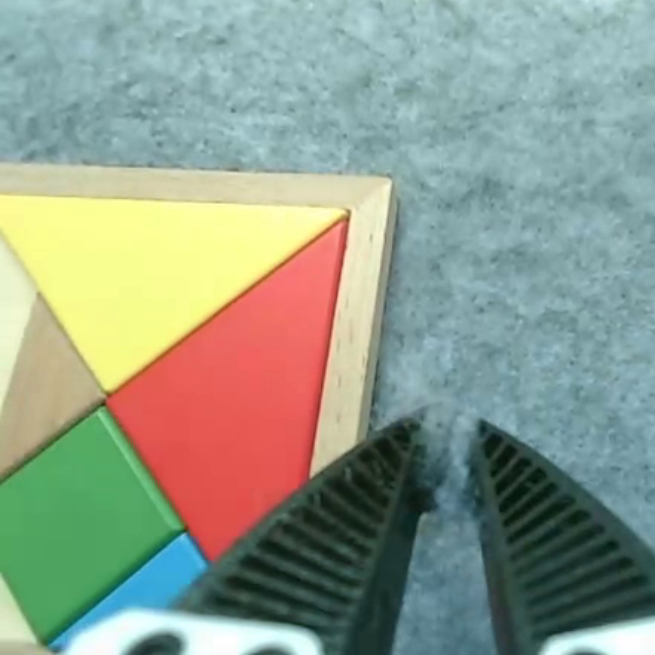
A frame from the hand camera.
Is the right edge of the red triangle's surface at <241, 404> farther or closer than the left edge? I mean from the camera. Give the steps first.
Normal (right, down, forward): (-0.25, -0.29, -0.92)
Result: Closer.
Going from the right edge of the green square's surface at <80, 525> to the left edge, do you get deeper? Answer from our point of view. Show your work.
Normal (right, down, forward): (-0.27, -0.29, -0.92)
Result: Yes.
